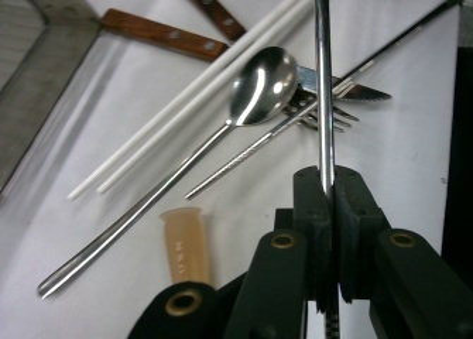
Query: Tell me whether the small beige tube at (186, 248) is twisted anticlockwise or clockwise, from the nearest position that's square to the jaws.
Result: anticlockwise
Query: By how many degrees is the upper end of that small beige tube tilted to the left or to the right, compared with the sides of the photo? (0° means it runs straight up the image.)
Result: 8° left
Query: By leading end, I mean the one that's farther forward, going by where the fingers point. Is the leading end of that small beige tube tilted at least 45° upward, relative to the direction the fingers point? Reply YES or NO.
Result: YES
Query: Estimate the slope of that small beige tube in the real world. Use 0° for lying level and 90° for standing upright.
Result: 5°
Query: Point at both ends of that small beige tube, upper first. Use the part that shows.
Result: (181, 208) and (192, 289)
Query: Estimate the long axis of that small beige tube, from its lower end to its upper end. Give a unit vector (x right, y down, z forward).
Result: (-0.17, -0.93, 0.31)
